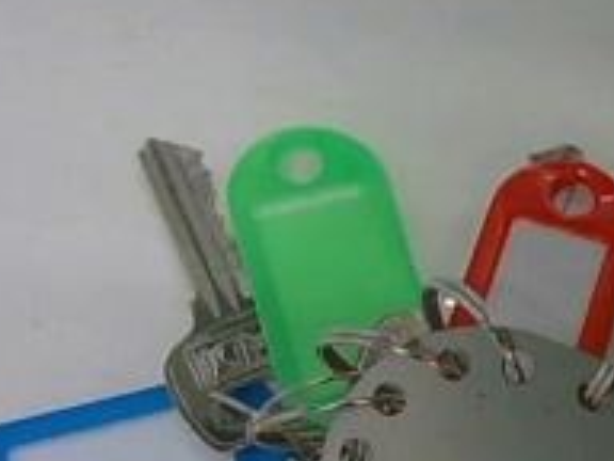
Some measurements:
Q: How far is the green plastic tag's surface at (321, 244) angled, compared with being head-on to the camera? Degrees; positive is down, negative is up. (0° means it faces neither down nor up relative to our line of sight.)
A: -24
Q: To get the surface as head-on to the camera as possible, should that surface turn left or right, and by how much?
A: Turn it 19° right
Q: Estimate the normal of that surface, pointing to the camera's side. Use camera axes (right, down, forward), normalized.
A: (-0.30, -0.40, -0.86)
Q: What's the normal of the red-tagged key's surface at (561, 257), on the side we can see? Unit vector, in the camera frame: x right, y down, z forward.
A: (-0.41, -0.33, -0.85)
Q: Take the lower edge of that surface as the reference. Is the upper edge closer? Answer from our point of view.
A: No
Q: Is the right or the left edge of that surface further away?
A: The left edge
